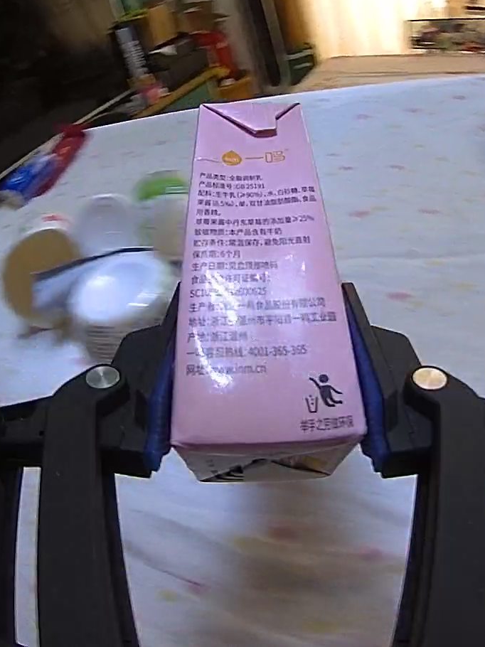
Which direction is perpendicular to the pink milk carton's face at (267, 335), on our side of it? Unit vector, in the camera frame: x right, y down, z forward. [-0.03, -0.49, -0.87]
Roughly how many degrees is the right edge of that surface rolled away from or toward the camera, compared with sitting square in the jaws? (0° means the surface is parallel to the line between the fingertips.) 0 degrees
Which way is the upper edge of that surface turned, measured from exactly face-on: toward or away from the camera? away from the camera
